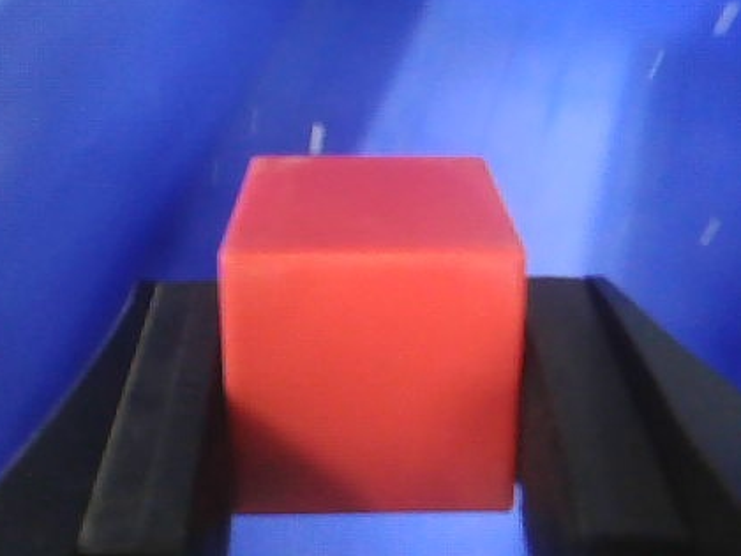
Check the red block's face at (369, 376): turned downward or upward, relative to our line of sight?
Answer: Down
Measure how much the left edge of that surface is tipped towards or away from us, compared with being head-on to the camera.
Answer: Towards by 6°
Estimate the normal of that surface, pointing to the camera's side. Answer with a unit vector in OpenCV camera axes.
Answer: [0.09, 0.50, -0.86]
